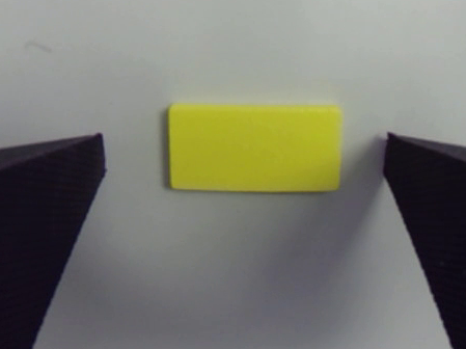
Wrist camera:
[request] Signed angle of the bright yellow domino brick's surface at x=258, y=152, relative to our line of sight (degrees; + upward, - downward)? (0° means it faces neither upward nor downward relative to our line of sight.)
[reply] -16
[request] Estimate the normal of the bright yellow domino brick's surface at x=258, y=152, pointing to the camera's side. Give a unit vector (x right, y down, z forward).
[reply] x=-0.04, y=0.33, z=-0.94
